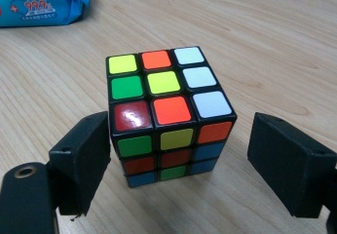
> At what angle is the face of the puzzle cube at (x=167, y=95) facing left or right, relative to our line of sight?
Right by 1°
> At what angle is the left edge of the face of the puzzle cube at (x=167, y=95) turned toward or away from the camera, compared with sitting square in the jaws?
Away from the camera by 1°
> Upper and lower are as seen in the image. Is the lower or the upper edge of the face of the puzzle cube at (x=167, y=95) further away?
The upper edge
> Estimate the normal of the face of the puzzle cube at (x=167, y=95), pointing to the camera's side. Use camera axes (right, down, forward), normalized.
x=0.02, y=-0.60, z=-0.80
